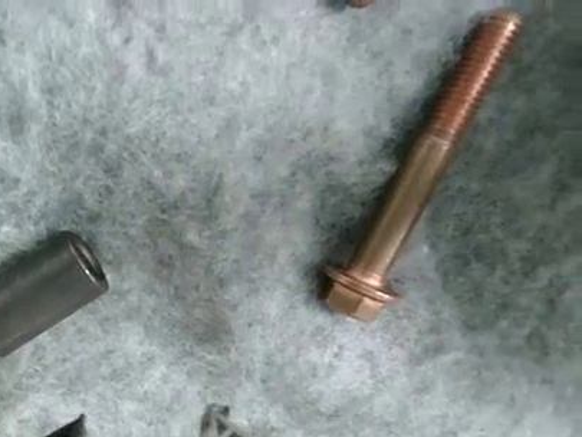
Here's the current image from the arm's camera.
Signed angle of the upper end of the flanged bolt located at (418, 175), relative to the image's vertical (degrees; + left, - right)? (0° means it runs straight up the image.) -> -28
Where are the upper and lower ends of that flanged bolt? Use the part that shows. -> (506, 9) and (342, 314)
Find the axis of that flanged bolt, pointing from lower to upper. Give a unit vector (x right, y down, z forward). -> x=0.40, y=-0.90, z=-0.16
